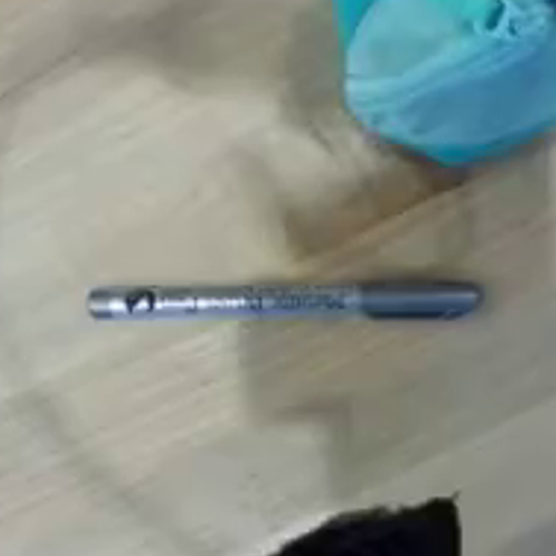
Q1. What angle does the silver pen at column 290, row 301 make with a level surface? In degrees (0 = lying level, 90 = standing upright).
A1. 4°

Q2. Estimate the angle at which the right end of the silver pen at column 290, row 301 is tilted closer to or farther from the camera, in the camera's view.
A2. 6° closer

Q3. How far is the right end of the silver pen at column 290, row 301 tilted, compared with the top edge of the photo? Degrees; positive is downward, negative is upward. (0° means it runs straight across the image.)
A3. -1

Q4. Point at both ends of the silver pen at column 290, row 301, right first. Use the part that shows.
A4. column 481, row 298 and column 89, row 304

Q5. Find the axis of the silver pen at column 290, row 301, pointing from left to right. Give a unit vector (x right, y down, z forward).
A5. [0.99, -0.03, -0.11]

